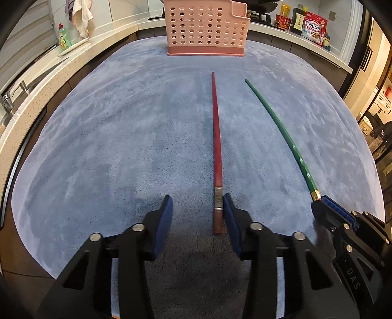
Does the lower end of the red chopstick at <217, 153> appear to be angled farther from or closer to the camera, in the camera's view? Closer
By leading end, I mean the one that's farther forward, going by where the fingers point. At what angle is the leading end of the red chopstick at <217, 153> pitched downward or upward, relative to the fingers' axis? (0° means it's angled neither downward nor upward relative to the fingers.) 44 degrees up
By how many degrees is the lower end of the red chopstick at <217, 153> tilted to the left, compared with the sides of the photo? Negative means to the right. -2
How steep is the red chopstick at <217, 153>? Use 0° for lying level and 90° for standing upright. 0 degrees
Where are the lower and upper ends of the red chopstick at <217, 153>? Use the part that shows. <217, 234> and <212, 72>
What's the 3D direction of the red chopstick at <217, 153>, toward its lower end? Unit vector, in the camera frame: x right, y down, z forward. (-0.05, 0.86, -0.51)
